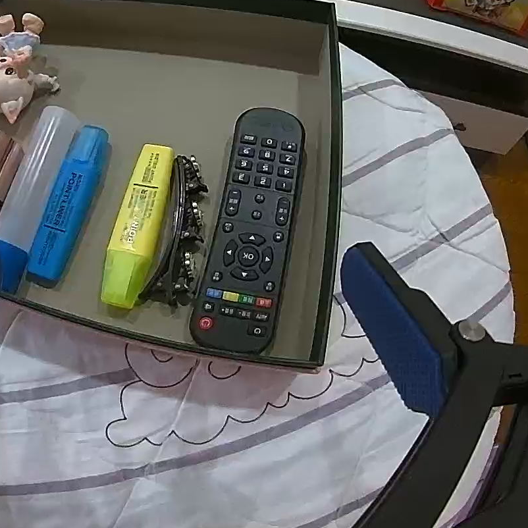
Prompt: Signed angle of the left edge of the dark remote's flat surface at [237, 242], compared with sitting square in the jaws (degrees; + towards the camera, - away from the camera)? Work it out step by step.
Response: Normal (right, down, forward): x=0.10, y=-0.22, z=-0.97
Line between the fingertips: x=0.97, y=-0.04, z=0.23
Result: -7

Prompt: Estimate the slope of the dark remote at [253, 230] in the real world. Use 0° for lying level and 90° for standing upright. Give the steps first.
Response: Ends: lower [227, 350]; upper [273, 108]
Axis, upper to lower (right, down, forward): x=-0.17, y=0.96, z=-0.23
Up: x=0.12, y=-0.26, z=-0.96
Result: 3°

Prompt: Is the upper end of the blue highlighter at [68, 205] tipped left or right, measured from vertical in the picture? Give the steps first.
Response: Ends: upper [98, 127]; lower [40, 283]
Result: right

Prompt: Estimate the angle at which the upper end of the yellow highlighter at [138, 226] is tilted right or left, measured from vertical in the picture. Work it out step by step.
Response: Ends: upper [161, 145]; lower [115, 306]
Result: 16° right

